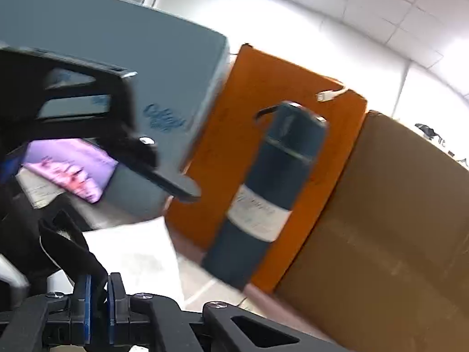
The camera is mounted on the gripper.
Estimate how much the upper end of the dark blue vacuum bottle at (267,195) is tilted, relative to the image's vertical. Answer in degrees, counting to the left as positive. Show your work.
Ends: upper (304,107); lower (222,281)
Result: -25
